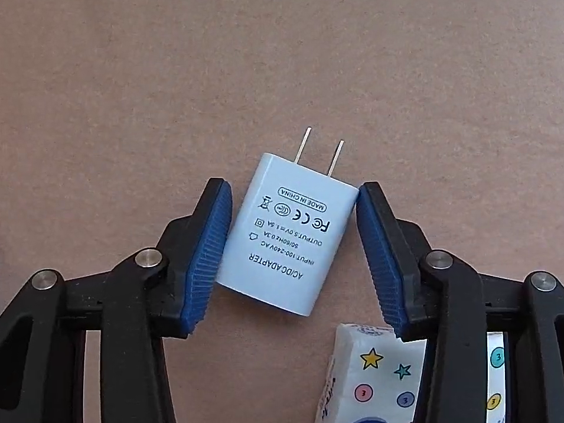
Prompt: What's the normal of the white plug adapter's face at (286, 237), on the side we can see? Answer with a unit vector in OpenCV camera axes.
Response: [0.09, -0.10, -0.99]

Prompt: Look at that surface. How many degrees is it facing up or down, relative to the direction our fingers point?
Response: 40 deg up

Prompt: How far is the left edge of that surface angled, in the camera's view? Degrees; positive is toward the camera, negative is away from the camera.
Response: 6

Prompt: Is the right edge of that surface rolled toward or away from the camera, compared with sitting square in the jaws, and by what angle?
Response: 6 deg away

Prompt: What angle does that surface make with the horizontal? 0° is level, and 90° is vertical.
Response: 3 deg

